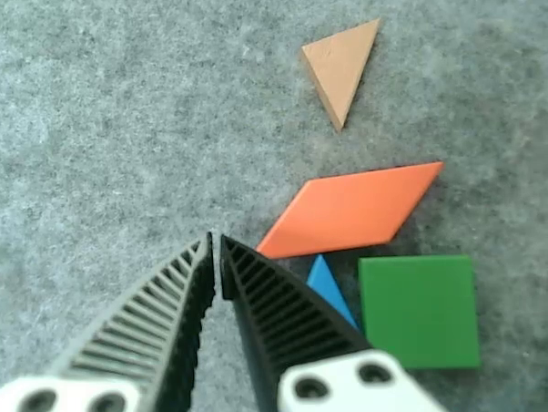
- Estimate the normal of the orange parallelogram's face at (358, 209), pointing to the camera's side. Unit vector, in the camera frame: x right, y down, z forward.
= [-0.04, -0.21, -0.98]
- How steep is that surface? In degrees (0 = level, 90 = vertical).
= 4°
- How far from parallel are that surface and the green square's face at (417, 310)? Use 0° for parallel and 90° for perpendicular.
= 4°
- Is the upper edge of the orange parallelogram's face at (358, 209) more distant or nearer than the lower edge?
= More distant
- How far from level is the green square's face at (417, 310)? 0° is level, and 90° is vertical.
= 1°
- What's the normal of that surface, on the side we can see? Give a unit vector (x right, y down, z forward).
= [-0.02, -0.15, -0.99]
